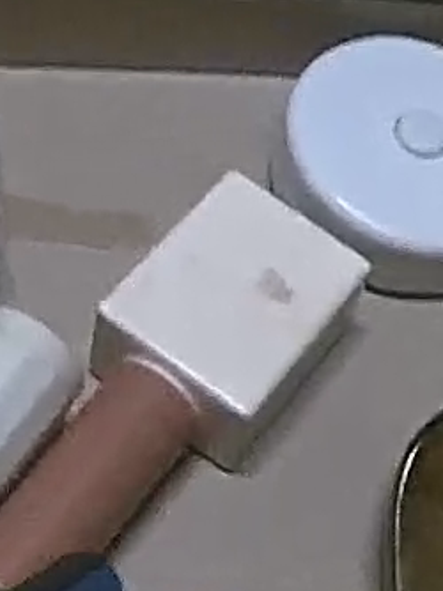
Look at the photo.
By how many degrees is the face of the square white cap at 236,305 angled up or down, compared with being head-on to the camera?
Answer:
32° up.
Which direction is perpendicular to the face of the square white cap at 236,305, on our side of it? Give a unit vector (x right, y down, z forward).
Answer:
[0.17, -0.52, -0.84]
